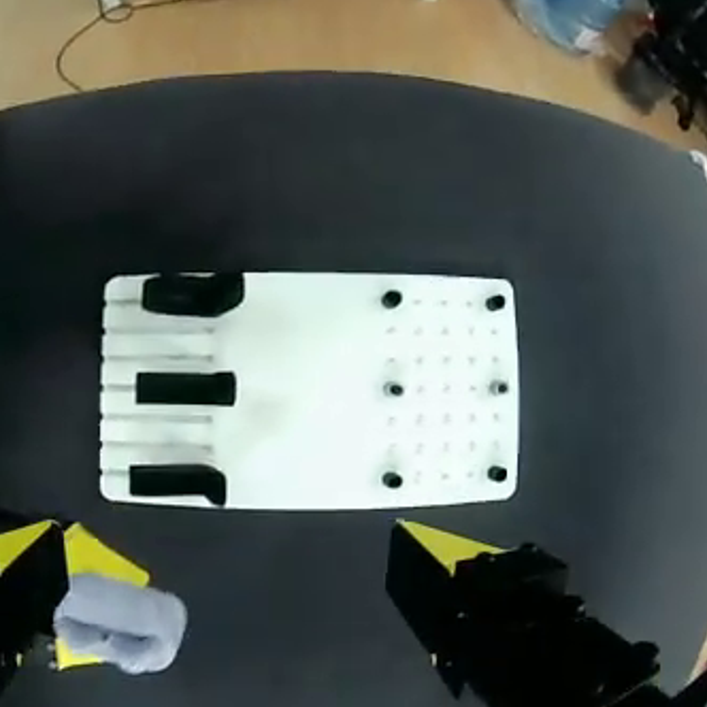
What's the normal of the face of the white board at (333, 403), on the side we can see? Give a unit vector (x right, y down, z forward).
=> x=0.16, y=-0.10, z=-0.98
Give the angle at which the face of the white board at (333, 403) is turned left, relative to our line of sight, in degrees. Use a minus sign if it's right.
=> -7
